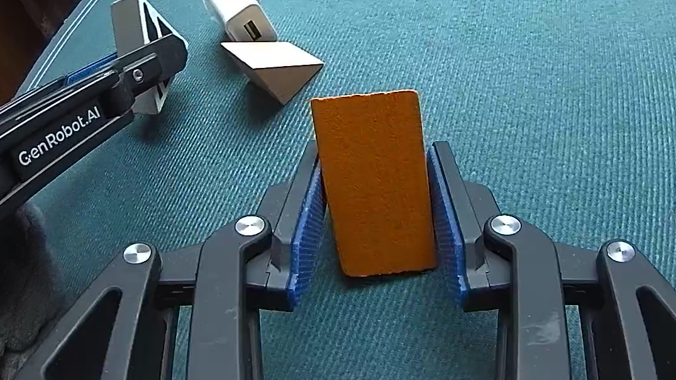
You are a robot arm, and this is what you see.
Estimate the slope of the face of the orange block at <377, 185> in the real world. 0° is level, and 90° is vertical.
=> 45°
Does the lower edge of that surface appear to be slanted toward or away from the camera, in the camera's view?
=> away
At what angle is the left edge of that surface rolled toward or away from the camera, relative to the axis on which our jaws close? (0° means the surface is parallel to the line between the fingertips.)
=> 2° toward
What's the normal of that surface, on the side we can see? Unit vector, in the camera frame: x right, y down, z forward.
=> x=-0.08, y=0.36, z=-0.93
